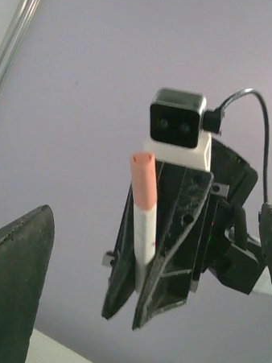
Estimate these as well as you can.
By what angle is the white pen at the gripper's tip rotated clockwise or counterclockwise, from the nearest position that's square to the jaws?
3° clockwise
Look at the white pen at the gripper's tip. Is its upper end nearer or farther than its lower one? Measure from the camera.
nearer
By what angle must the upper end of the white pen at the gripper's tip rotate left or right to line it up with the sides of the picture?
turn it 1° left
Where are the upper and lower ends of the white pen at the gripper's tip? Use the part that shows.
145,151 and 142,291
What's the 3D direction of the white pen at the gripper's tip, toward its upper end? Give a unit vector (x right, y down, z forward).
[0.00, -0.76, -0.66]
